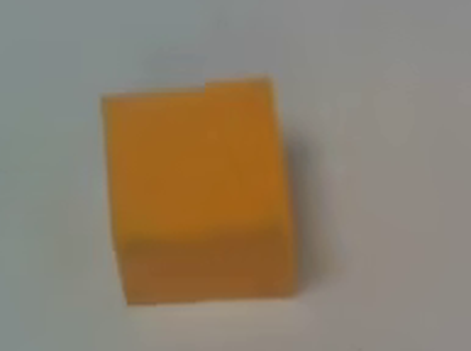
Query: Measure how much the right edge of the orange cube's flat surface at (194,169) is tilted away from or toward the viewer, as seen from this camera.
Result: toward by 2 deg
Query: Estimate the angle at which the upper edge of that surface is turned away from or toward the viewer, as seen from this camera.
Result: away by 29 deg
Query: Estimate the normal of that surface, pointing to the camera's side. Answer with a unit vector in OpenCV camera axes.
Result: (-0.02, -0.48, -0.88)
